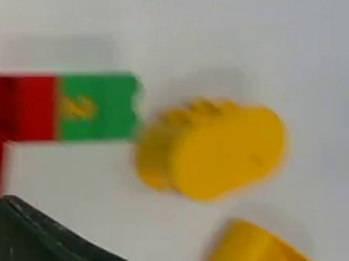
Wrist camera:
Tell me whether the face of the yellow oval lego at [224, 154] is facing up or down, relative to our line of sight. Down.
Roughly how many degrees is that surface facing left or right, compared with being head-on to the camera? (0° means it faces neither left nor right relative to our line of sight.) 41° right.
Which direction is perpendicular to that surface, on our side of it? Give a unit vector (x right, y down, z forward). x=0.61, y=0.09, z=-0.79
